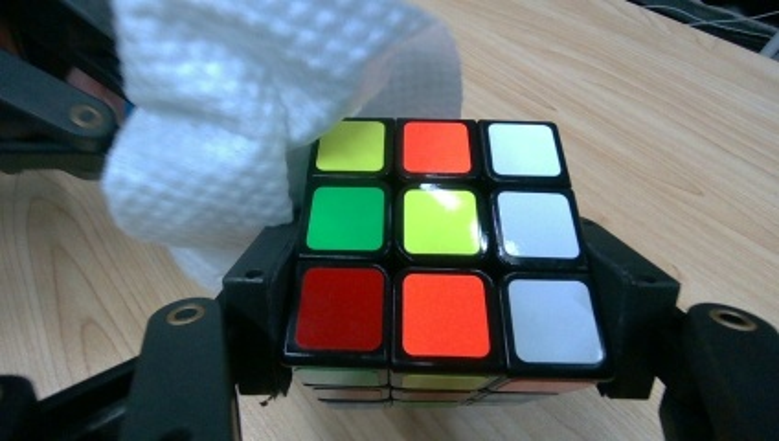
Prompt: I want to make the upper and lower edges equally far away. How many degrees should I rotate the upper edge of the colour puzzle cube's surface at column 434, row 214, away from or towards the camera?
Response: turn it 29° towards the camera

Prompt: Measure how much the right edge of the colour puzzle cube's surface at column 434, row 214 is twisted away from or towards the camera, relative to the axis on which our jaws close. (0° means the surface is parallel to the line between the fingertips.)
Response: 1° towards

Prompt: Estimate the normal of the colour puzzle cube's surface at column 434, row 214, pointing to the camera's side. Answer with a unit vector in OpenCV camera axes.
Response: x=0.00, y=-0.47, z=-0.88

